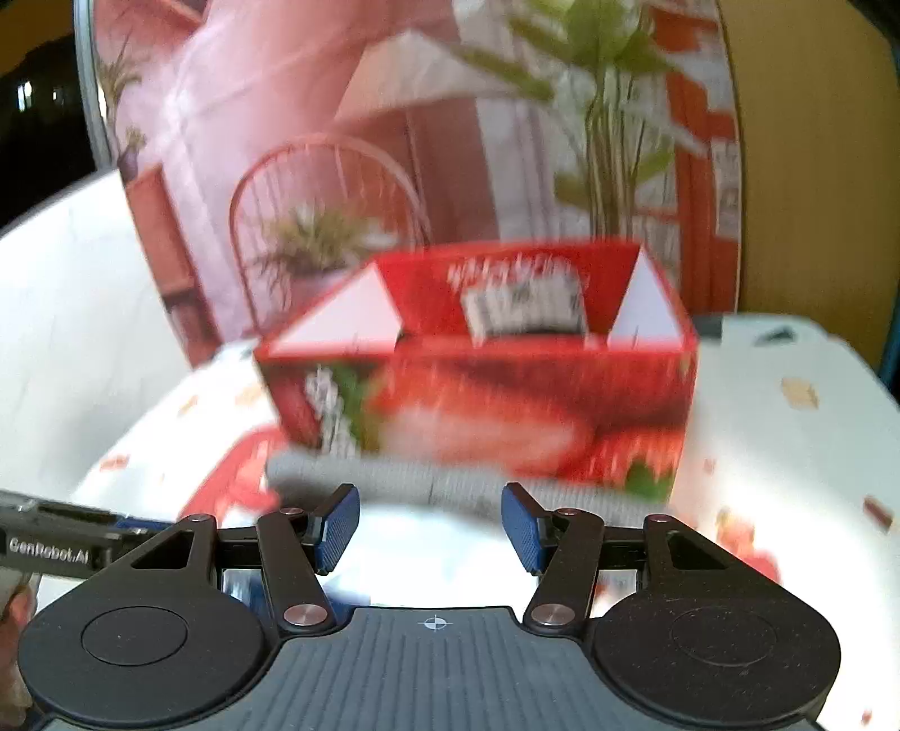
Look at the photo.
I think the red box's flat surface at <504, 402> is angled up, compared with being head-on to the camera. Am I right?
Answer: no
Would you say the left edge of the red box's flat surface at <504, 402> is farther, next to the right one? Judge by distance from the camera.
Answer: yes
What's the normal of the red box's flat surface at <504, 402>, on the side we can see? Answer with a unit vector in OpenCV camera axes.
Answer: [-0.27, 0.51, -0.81]
